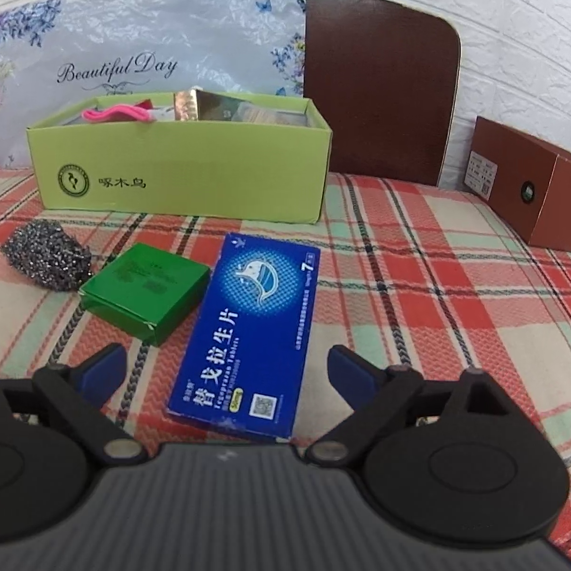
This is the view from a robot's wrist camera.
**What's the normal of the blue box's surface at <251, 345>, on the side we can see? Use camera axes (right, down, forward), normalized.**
[0.10, -0.56, -0.82]

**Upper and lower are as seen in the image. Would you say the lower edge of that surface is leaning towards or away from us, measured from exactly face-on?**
towards us

